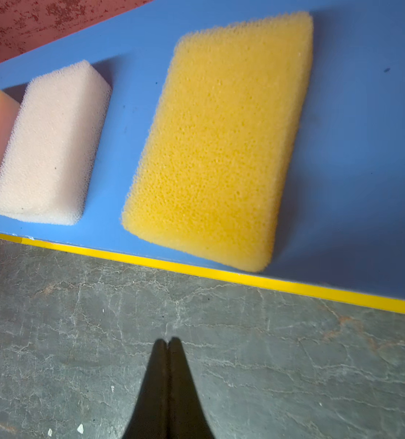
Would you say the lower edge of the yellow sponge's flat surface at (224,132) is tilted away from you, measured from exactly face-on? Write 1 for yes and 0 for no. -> 0
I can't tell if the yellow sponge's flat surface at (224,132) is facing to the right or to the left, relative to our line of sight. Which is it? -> to the left
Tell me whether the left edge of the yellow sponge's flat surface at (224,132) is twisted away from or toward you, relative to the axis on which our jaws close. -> away from me
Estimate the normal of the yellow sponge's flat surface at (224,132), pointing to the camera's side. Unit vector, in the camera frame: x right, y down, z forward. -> x=-0.35, y=-0.26, z=-0.90
